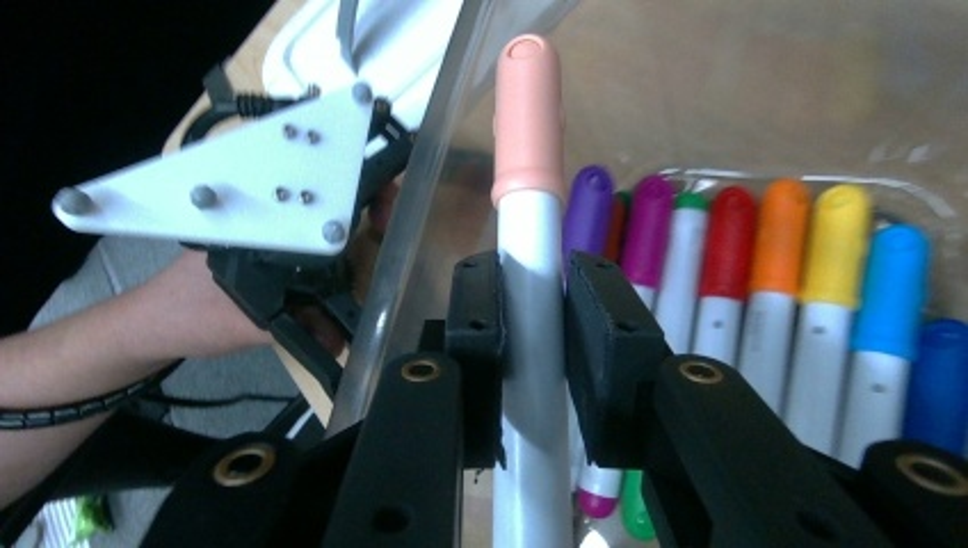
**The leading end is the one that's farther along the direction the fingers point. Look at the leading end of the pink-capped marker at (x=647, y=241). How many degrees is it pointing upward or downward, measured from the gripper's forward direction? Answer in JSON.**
{"direction": "up", "degrees": 64}

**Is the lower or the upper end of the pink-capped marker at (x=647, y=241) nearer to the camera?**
lower

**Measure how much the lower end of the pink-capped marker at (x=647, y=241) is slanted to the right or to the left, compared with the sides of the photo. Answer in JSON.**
{"direction": "left", "degrees": 7}

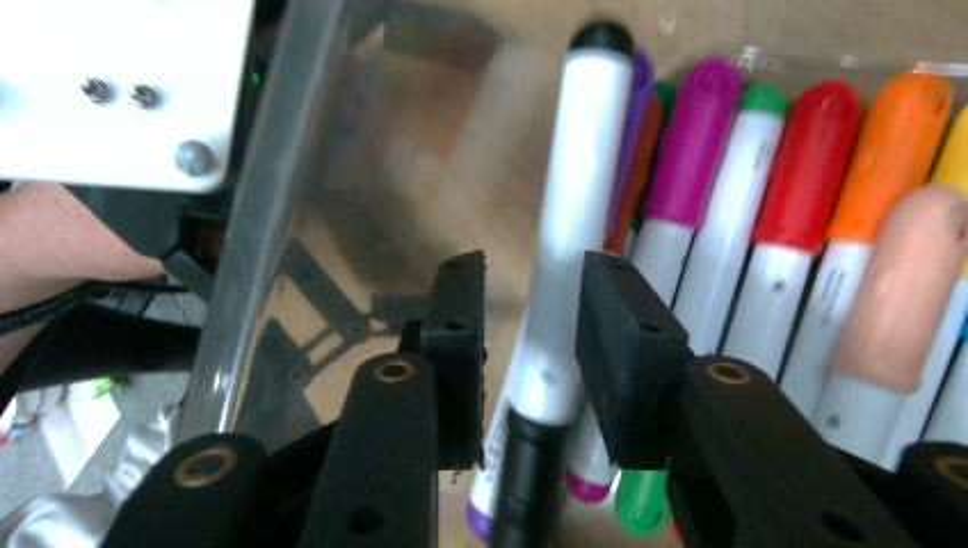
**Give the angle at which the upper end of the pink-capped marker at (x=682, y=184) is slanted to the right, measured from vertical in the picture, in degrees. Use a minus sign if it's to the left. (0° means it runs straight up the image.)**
17

